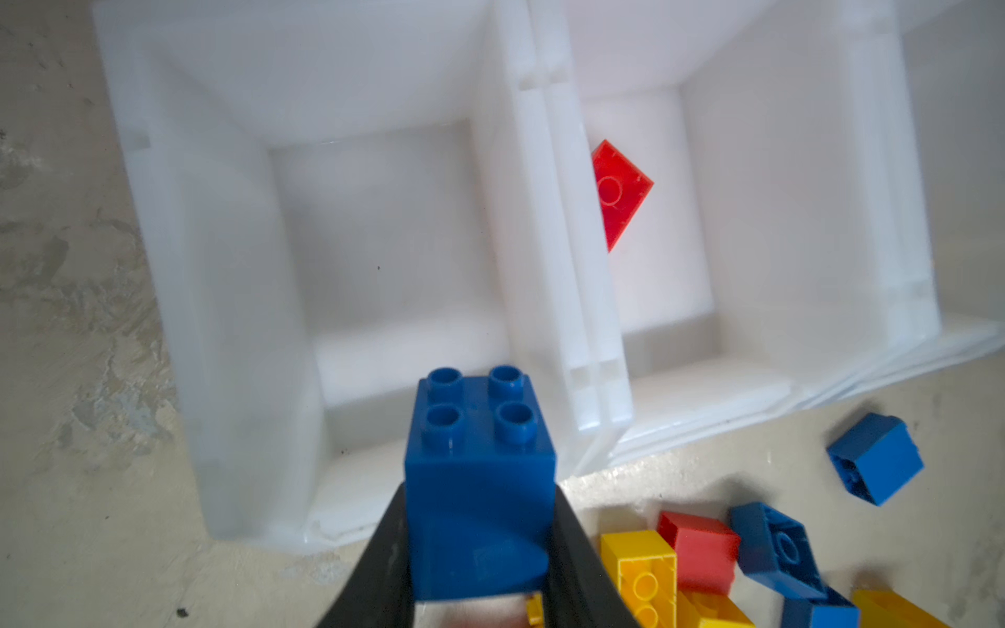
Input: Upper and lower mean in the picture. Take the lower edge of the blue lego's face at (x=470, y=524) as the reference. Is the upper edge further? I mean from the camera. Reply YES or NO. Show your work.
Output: Normal (right, down, forward): x=0.05, y=0.25, z=-0.97
Result: NO
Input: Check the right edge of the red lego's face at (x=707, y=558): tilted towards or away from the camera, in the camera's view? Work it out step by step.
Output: Normal (right, down, forward): x=0.16, y=0.06, z=-0.99
Result: Away.
